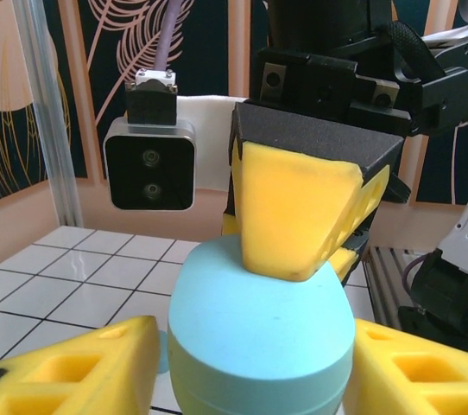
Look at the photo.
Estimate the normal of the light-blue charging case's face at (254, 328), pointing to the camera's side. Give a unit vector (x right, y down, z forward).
(0.04, -0.89, -0.46)
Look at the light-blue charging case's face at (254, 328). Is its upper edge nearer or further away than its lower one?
Further away
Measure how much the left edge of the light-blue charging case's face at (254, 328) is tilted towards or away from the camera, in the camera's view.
6° towards the camera
